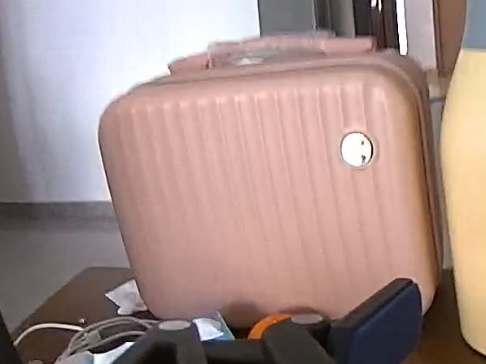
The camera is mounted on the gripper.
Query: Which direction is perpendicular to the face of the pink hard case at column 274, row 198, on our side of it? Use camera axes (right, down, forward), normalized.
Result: (-0.35, 0.33, -0.88)
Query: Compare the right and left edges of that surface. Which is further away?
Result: Left
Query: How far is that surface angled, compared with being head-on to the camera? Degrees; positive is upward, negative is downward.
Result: -22
